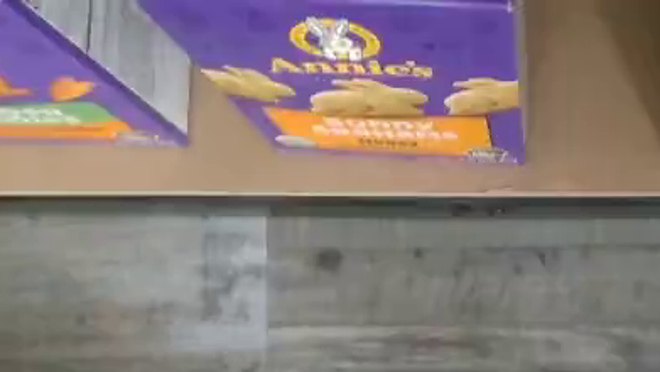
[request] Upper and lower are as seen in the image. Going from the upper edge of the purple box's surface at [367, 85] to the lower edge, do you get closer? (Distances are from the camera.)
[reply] No.
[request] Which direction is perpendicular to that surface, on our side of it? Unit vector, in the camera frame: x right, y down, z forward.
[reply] x=-0.06, y=0.97, z=-0.24
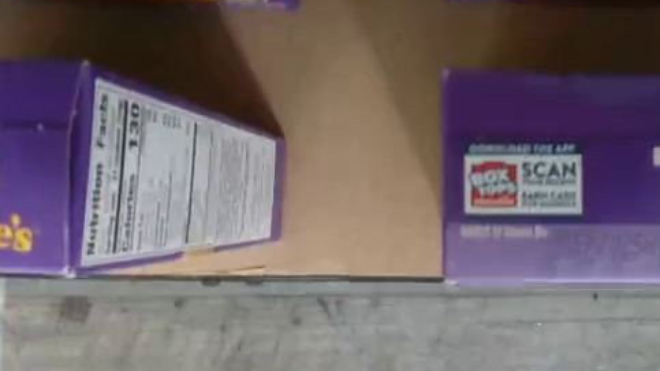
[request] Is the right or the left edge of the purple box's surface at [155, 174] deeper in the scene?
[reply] The right edge.
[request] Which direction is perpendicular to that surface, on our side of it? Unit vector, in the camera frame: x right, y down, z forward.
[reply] x=0.99, y=0.05, z=-0.16
